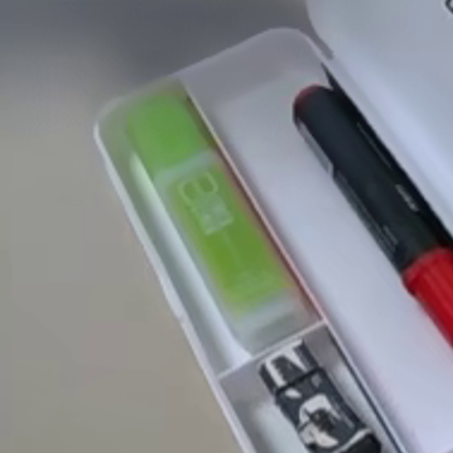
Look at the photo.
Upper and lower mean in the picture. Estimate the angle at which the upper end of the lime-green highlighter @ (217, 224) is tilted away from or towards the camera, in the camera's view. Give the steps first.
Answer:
Ends: upper (145, 99); lower (283, 338)
Axis, lower to upper (right, down, forward): (-0.34, -0.60, 0.72)
Result: Away from the camera by 47°.
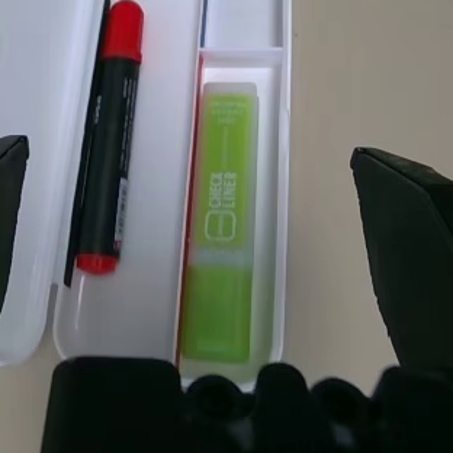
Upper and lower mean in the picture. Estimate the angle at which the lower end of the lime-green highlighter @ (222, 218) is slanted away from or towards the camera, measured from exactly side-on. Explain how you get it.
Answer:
Ends: lower (218, 362); upper (226, 82)
Axis, upper to lower (right, down, forward): (-0.03, 0.98, -0.20)
Result: Towards the camera by 13°.
